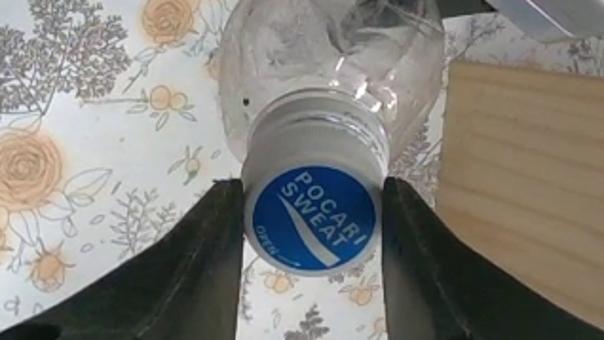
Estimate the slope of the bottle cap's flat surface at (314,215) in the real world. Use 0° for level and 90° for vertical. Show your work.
Normal (right, down, forward): x=0.04, y=0.38, z=-0.92
Up: x=0.44, y=0.20, z=-0.88
Result: 25 degrees.

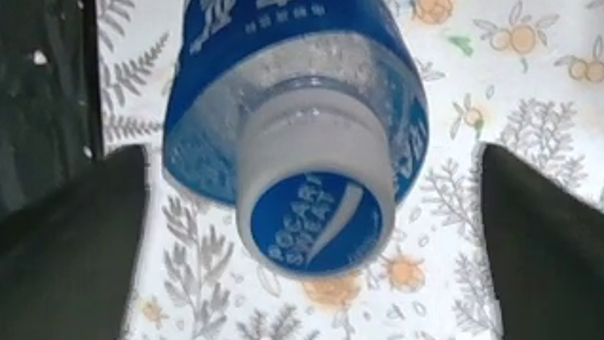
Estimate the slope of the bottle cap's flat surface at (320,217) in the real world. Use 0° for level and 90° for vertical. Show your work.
Normal (right, down, forward): x=0.07, y=0.63, z=-0.78
Up: x=-0.11, y=0.43, z=-0.90
Result: 17 degrees.

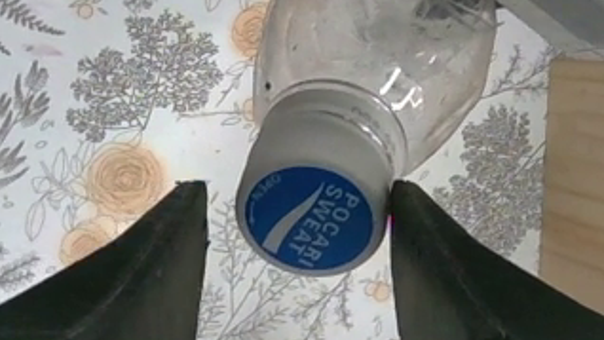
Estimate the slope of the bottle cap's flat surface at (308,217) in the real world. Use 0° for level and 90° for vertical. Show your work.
Normal (right, down, forward): x=-0.18, y=0.50, z=-0.85
Up: x=0.28, y=0.17, z=-0.95
Result: 33 degrees.

